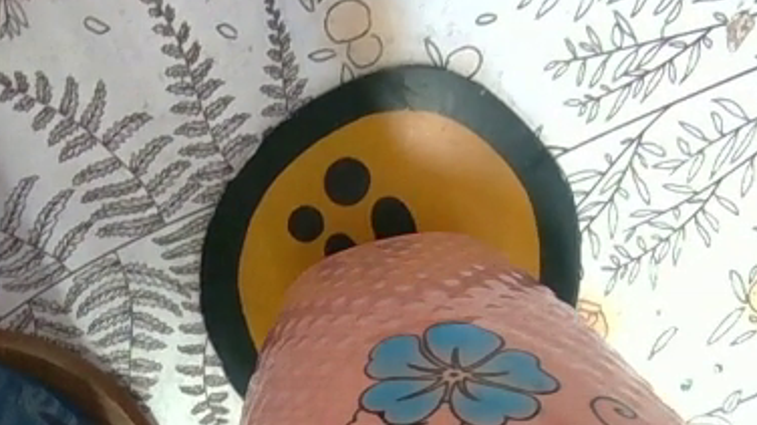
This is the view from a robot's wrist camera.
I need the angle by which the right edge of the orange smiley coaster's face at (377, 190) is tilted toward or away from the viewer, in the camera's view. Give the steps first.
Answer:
Normal (right, down, forward): [0.08, 0.23, -0.97]
Result: Away from the viewer by 5°
